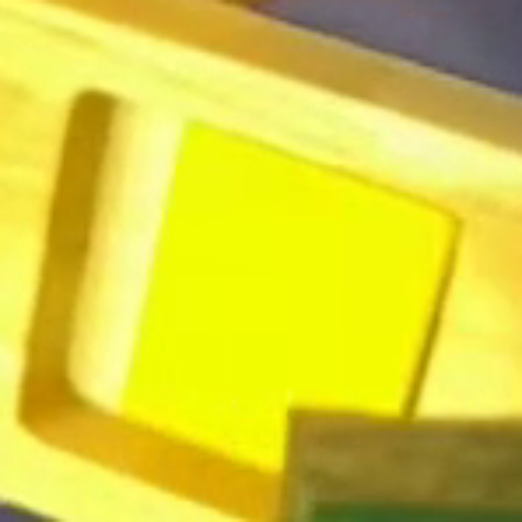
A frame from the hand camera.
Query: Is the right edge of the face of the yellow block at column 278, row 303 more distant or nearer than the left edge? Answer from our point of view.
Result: nearer
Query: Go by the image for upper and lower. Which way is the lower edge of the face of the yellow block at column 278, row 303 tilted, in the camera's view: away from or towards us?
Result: away from us
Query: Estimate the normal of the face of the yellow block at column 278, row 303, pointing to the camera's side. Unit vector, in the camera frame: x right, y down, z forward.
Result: [-0.40, 0.39, -0.83]
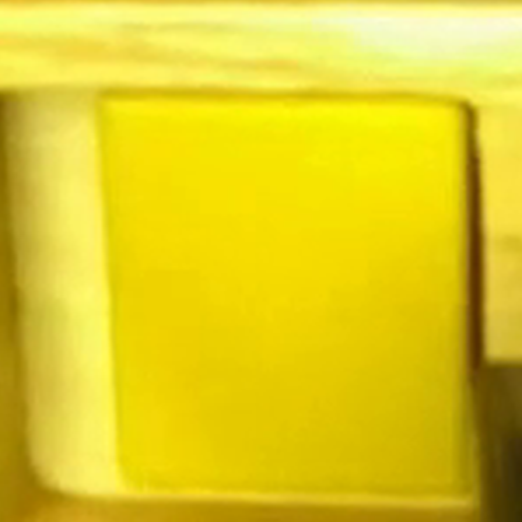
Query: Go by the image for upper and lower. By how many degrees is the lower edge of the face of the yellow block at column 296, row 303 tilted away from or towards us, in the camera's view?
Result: 27 degrees away from us
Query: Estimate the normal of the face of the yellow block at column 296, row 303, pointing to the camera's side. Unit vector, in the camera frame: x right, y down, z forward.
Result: [-0.20, 0.43, -0.88]
